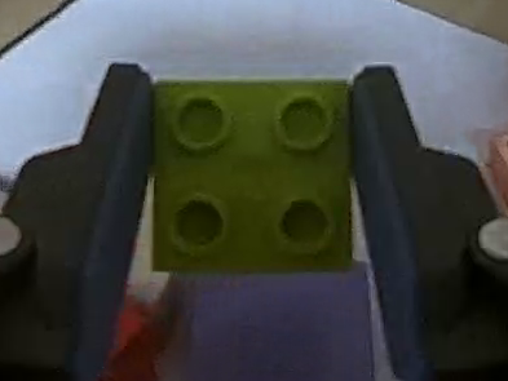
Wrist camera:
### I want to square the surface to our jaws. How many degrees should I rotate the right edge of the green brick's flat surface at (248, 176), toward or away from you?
turn it away from me by 2 degrees

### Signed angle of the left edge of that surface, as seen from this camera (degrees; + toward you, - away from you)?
-2

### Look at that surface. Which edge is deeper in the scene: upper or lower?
lower

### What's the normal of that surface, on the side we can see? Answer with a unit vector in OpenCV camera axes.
[-0.02, 0.24, -0.97]

